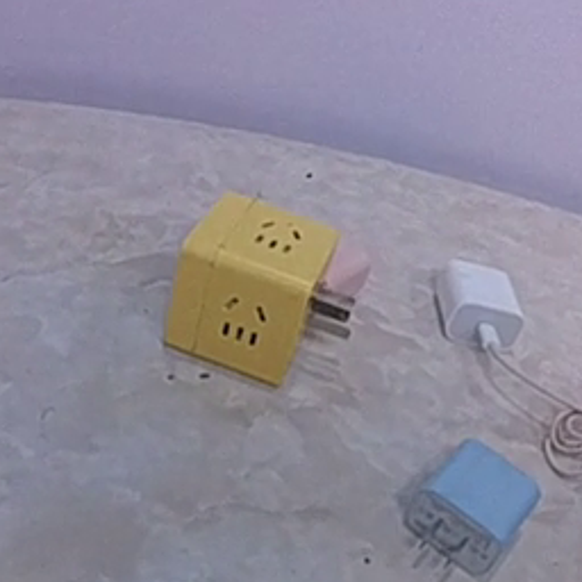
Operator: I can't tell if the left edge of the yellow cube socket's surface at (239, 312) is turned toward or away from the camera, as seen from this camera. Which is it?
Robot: Away
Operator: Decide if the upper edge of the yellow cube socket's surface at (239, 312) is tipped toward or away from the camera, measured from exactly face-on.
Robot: Toward
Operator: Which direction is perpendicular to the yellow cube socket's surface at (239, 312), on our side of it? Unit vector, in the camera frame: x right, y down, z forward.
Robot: x=-0.26, y=0.49, z=-0.83
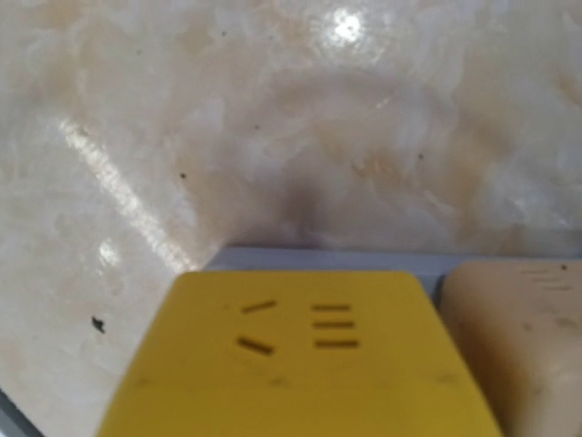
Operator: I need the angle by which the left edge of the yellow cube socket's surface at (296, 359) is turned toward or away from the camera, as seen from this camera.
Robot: 2° toward
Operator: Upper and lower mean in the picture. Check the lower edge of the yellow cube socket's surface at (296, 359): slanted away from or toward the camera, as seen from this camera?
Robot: Toward
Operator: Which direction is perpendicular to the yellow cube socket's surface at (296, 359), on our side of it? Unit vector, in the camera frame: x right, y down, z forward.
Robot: x=0.02, y=-0.95, z=-0.31
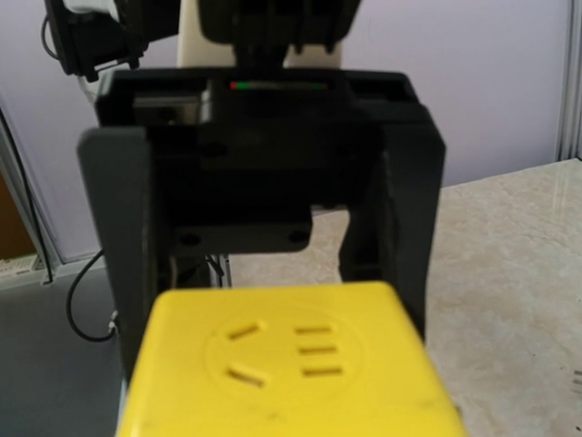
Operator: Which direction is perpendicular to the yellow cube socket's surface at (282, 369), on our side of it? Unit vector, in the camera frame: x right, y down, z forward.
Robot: x=0.02, y=-0.91, z=-0.42
